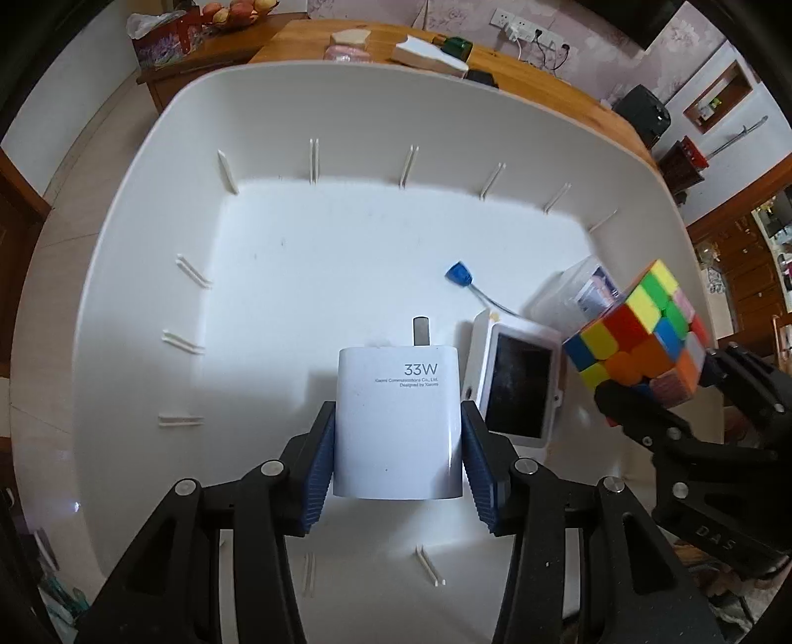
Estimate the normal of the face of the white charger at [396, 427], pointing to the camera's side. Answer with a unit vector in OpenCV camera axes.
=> x=-0.03, y=-0.33, z=-0.94
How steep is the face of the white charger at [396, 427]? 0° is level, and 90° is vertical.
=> 13°.
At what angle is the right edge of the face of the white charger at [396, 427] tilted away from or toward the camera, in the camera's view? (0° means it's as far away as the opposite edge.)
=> Toward the camera by 2°.
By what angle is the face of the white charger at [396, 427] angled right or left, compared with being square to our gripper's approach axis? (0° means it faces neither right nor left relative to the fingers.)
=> Left by 3°.
